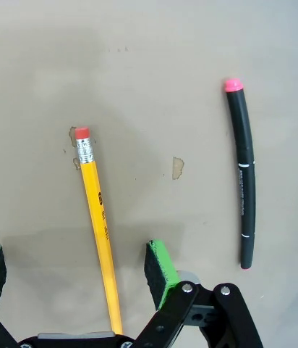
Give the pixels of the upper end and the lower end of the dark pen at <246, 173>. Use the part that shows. <232, 79> and <245, 269>
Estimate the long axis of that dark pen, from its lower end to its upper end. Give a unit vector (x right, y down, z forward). x=-0.22, y=-0.90, z=-0.38
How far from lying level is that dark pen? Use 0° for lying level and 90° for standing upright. 0 degrees.
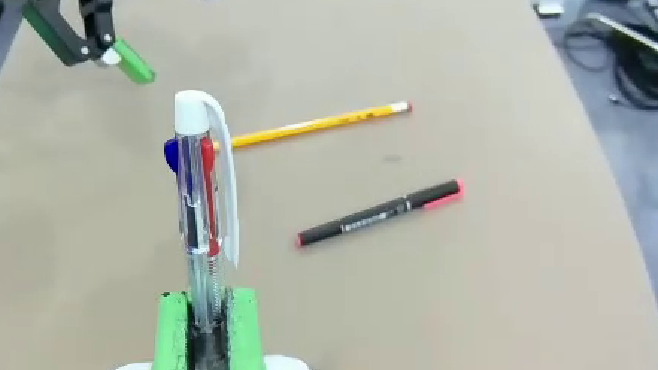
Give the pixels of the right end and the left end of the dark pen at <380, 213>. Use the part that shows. <464, 186> and <296, 240>
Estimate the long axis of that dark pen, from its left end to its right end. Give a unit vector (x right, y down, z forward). x=0.94, y=-0.29, z=0.18
